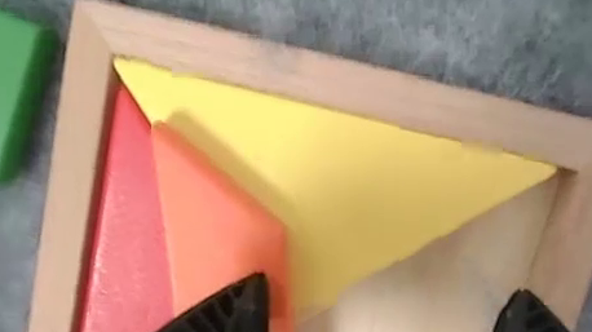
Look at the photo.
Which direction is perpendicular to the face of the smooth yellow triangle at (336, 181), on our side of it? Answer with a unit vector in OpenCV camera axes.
(-0.04, 0.19, -0.98)
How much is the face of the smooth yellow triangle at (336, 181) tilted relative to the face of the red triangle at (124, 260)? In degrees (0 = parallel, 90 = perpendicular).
3 deg
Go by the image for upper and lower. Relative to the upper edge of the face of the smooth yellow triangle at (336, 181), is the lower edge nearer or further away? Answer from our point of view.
further away
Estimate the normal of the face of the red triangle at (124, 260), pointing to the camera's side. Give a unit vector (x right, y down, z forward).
(-0.09, 0.17, -0.98)
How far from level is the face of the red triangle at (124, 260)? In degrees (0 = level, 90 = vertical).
2 deg
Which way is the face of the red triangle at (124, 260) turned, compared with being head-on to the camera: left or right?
left
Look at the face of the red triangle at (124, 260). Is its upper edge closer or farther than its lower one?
closer
